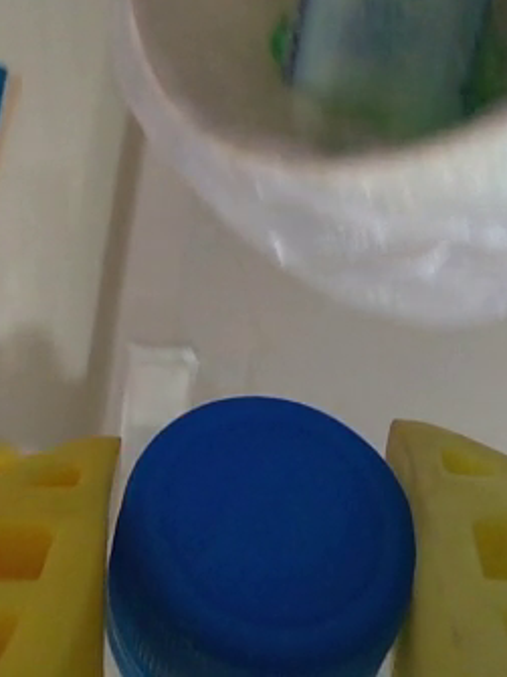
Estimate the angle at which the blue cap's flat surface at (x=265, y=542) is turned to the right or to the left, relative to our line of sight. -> 2 deg to the right
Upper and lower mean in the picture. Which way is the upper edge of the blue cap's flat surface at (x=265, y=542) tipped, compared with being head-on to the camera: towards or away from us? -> away from us
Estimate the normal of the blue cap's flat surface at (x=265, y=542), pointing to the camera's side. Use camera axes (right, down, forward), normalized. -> (0.02, -0.60, -0.80)
